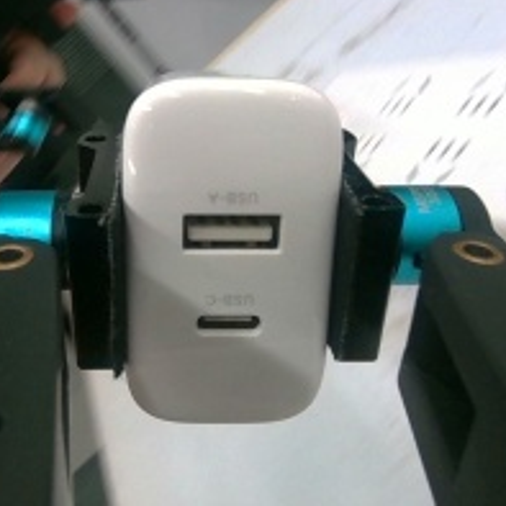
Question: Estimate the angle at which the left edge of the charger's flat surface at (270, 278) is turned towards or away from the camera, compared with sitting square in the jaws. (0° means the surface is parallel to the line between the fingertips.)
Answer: 0°.

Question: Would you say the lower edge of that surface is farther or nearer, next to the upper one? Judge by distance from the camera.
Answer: Farther.

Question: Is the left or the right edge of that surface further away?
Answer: The right edge.

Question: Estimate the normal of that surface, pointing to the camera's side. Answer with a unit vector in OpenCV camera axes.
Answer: (0.16, 0.30, -0.94)

